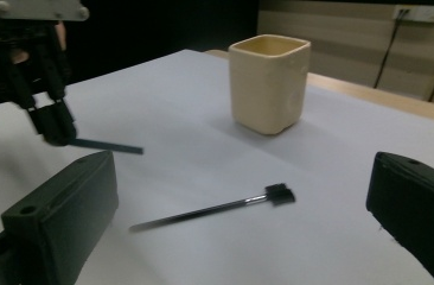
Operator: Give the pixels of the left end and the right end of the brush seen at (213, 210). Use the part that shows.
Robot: (129, 230) and (293, 190)
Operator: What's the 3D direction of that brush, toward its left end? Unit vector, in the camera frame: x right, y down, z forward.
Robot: x=-0.97, y=0.20, z=-0.15
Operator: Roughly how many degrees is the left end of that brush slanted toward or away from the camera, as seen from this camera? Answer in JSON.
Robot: {"direction": "toward", "degrees": 5}
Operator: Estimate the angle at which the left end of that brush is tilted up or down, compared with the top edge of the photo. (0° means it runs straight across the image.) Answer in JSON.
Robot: {"direction": "down", "degrees": 14}
